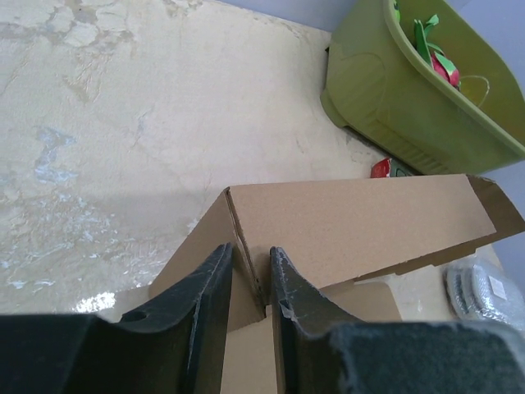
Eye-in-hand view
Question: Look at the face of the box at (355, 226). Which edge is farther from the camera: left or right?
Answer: right

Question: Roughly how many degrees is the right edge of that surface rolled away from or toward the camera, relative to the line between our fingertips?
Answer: 28 deg away

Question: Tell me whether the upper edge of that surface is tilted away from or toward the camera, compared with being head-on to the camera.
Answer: away

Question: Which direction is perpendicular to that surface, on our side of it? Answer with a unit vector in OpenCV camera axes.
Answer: (0.47, -0.46, -0.76)

